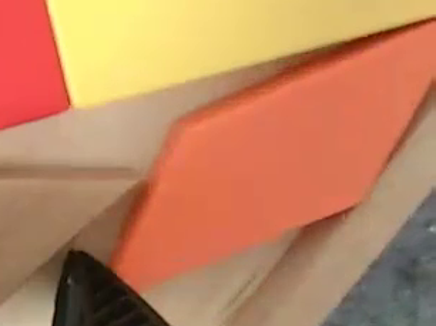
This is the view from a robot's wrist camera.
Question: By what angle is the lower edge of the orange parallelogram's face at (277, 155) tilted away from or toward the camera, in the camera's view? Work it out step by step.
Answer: Normal (right, down, forward): x=0.31, y=0.28, z=-0.91
Result: Away from the camera by 17 degrees.

